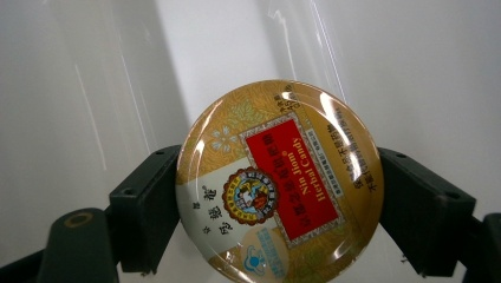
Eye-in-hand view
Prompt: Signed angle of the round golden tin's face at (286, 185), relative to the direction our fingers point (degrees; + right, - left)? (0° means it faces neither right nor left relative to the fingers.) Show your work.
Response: Normal (right, down, forward): x=0.02, y=-0.10, z=-0.99
Fingers: x=-0.01, y=-0.31, z=0.95
Result: 1

